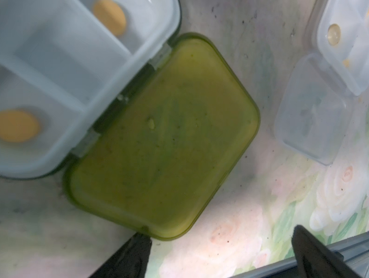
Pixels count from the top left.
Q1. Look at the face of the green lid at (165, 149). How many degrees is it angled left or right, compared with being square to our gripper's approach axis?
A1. 30° right

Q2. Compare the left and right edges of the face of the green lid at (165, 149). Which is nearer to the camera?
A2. left

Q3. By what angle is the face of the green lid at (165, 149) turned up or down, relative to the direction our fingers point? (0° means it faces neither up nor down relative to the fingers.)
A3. 11° up

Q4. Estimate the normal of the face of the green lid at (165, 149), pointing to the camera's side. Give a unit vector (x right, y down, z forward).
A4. x=0.30, y=0.22, z=-0.93

